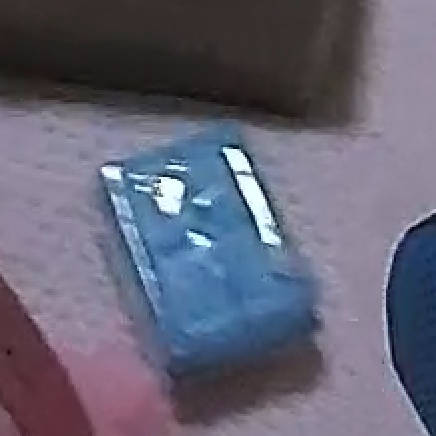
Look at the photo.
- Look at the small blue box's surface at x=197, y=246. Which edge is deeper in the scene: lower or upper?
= The upper edge
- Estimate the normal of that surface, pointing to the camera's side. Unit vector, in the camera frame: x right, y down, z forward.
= (0.04, -0.43, -0.90)
